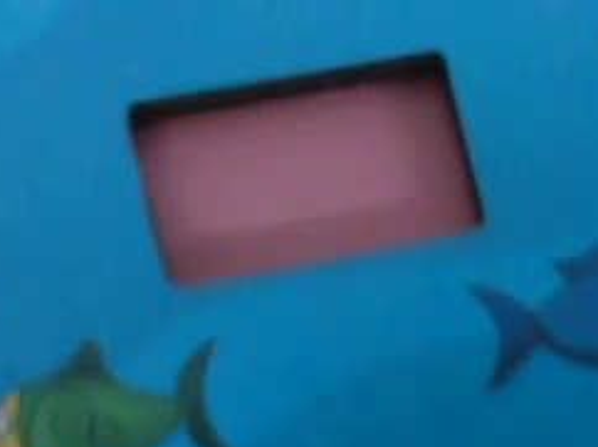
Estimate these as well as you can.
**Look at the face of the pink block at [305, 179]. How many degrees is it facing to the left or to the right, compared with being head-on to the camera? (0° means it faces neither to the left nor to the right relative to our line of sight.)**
to the right by 1 degree

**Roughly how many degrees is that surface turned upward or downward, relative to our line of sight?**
upward by 17 degrees

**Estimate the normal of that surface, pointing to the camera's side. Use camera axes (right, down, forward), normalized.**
(0.01, -0.26, -0.97)

